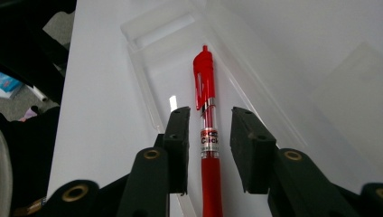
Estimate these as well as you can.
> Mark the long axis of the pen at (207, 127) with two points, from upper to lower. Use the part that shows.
(202, 45) and (213, 216)
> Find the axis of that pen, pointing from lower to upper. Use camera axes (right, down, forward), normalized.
[-0.02, -0.88, 0.47]
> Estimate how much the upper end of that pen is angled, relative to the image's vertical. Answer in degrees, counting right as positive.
-4
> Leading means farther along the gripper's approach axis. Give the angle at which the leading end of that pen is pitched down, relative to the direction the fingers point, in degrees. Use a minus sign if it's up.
-44
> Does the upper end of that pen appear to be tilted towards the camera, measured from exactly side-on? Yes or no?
no
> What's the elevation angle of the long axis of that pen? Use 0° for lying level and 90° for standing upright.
1°
